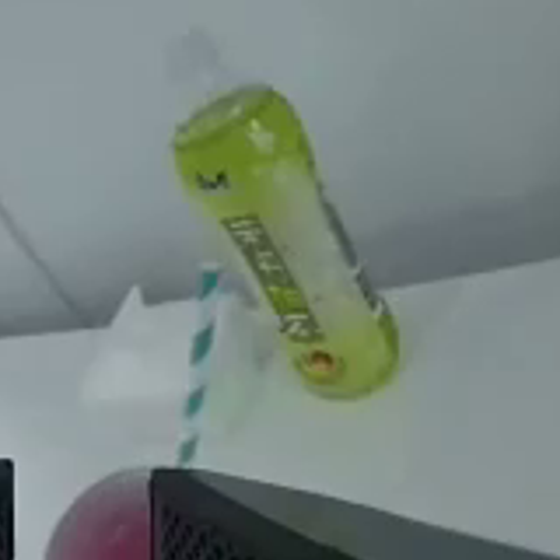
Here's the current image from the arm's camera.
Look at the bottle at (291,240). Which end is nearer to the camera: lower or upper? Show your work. Ends: upper (209,100); lower (370,391)
Axis, lower to upper (right, down, forward): (-0.42, -0.75, -0.51)
Result: upper
